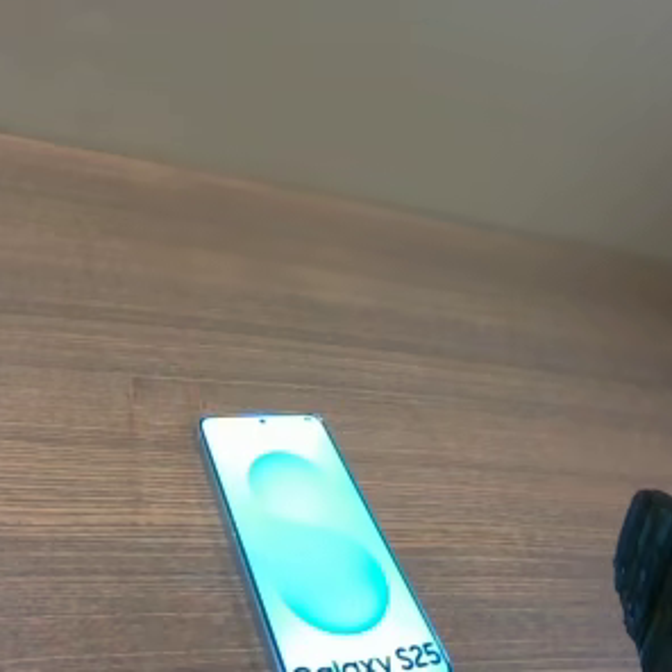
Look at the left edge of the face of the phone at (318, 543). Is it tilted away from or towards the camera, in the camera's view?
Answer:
towards
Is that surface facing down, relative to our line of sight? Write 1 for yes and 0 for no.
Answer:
0
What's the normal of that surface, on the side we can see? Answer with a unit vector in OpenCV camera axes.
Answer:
(0.32, -0.78, -0.53)
